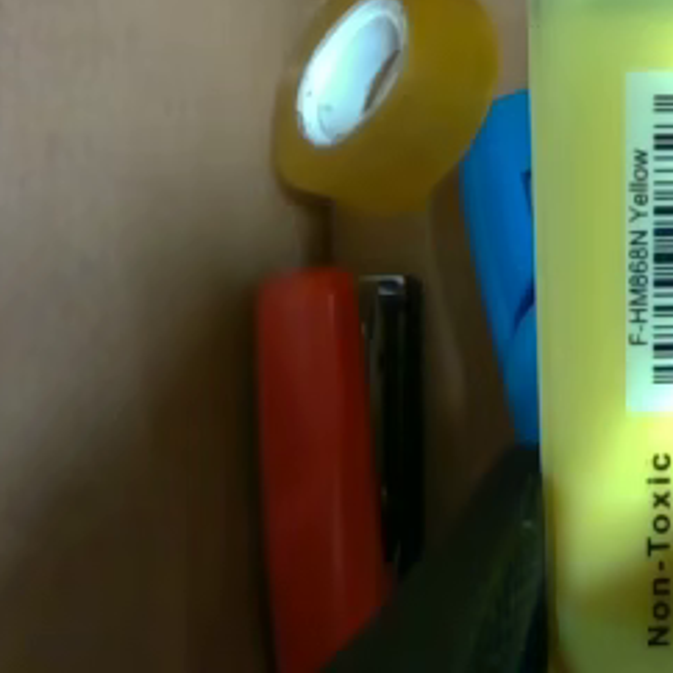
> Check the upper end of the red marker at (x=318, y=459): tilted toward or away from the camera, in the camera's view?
Toward
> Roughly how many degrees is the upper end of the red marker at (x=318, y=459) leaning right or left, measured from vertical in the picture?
5 deg left
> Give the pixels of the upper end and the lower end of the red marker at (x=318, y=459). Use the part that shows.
(x=304, y=270) and (x=335, y=666)
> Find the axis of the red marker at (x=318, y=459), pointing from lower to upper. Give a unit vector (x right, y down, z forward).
x=-0.10, y=-0.99, z=-0.10
